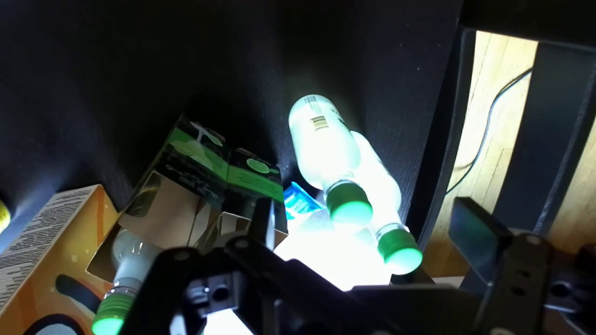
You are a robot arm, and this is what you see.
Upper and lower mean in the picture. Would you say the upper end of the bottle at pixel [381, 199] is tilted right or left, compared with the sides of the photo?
left
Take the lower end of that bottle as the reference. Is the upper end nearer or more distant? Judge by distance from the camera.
more distant
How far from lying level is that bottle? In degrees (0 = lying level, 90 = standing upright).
80°
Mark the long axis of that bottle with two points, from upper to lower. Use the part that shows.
[359, 129] and [404, 274]
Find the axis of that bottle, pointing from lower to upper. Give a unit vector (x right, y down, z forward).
[-0.01, -0.60, 0.80]
